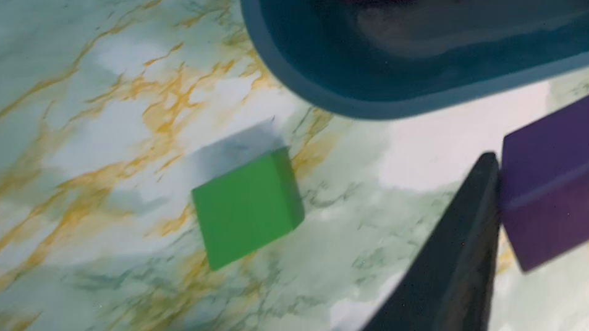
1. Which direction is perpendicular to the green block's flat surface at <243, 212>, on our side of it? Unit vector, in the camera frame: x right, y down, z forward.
x=-0.26, y=0.23, z=-0.94
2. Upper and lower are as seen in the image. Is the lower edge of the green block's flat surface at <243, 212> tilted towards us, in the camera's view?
no
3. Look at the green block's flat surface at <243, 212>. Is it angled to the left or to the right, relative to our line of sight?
to the left
